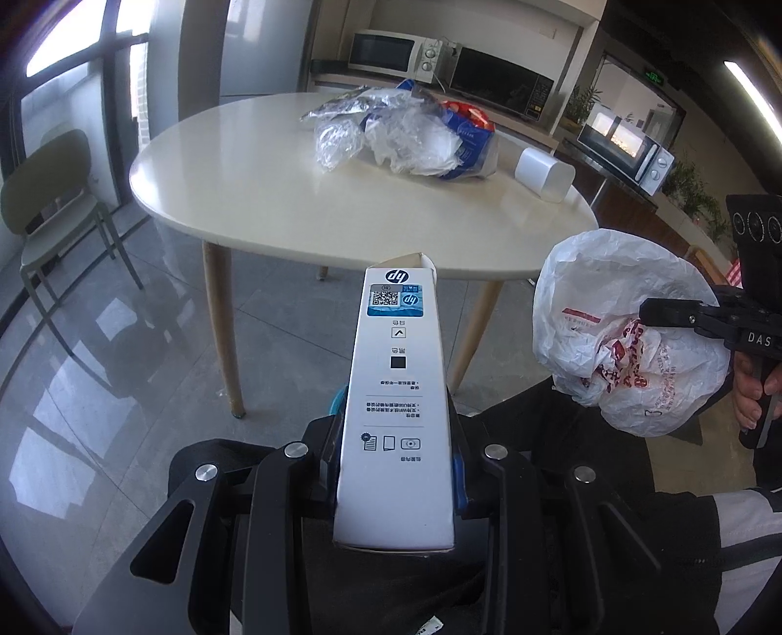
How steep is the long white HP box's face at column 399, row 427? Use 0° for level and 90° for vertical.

13°

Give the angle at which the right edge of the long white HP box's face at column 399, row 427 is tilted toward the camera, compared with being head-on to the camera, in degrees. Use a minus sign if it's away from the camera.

0

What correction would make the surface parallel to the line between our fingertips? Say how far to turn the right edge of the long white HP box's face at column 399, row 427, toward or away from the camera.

turn it away from the camera by 1°

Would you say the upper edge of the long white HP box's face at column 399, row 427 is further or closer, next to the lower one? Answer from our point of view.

further

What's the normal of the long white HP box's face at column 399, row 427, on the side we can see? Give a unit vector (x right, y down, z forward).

(-0.02, -0.72, -0.69)

